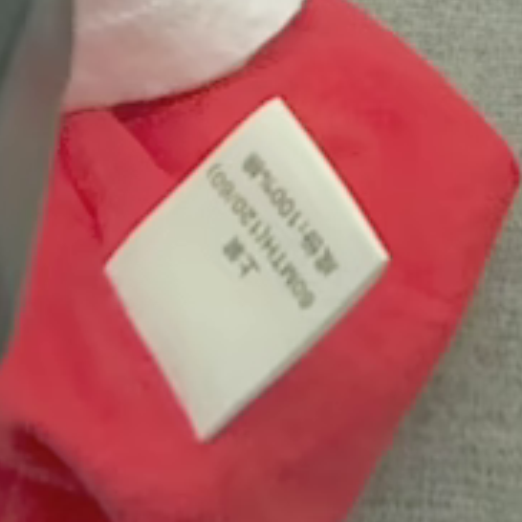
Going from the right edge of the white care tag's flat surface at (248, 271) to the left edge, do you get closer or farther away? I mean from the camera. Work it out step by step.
Normal (right, down, forward): [-0.46, -0.06, -0.88]
Result: Farther away

